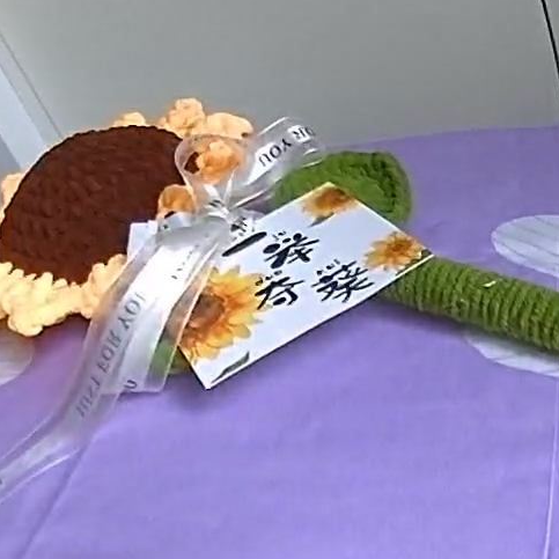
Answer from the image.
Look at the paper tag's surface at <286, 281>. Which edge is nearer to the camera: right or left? right
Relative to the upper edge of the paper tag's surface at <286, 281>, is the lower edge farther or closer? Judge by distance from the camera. closer
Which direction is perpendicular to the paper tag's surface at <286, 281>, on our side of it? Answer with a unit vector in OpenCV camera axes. [-0.31, -0.74, -0.59]
